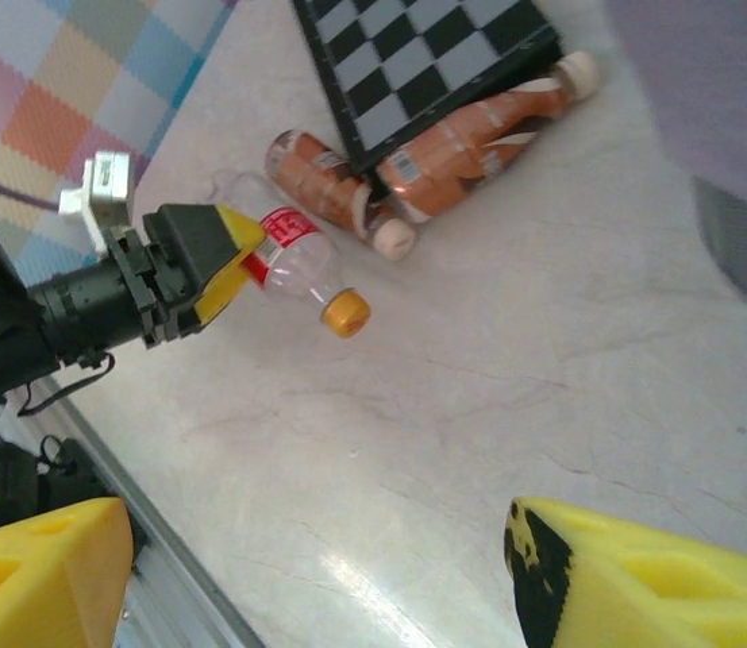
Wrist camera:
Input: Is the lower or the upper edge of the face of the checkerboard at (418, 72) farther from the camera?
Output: the upper edge
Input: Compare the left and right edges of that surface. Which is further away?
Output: the left edge
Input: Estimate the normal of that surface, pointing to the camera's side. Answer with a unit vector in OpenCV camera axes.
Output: [-0.48, -0.31, -0.82]
